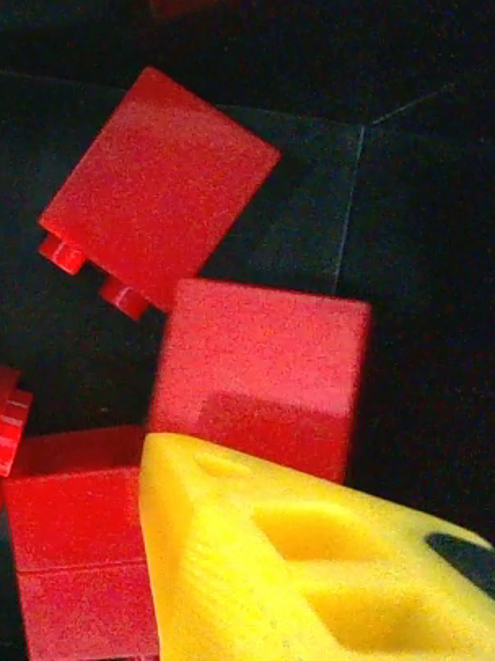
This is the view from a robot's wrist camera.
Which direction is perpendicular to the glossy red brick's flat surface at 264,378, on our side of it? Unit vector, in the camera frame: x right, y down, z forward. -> (0.20, 0.04, -0.98)
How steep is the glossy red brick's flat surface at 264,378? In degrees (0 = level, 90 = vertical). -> 3°.
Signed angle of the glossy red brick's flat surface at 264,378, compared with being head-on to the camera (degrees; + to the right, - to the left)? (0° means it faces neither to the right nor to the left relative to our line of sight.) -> 13
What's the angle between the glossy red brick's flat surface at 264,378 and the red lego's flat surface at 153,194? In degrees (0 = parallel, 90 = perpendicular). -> 5°.
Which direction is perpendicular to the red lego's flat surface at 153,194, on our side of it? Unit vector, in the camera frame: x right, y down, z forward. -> (0.26, 0.10, -0.96)
